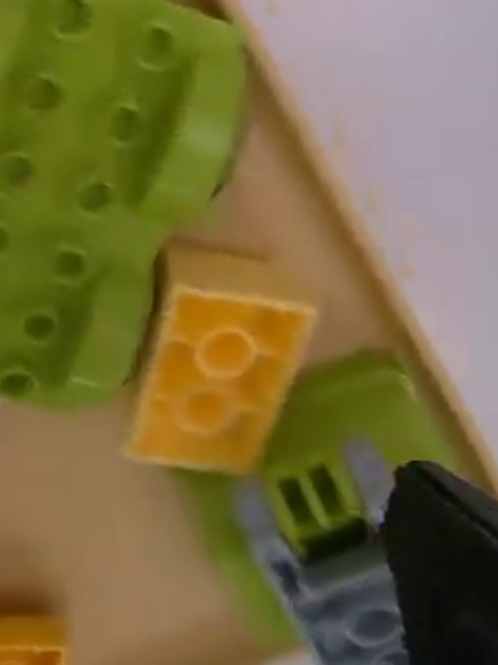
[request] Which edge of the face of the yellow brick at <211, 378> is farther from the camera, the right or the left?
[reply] the right edge
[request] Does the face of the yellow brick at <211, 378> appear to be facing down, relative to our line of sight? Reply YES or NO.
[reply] YES
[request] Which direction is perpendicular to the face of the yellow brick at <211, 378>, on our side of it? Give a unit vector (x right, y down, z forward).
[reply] (0.25, 0.48, -0.84)
